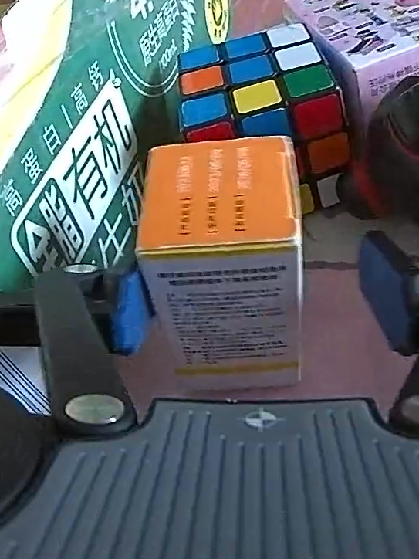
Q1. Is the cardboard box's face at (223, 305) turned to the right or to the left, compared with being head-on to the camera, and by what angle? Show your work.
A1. Normal (right, down, forward): [-0.04, 0.78, -0.63]
Result: left by 2°

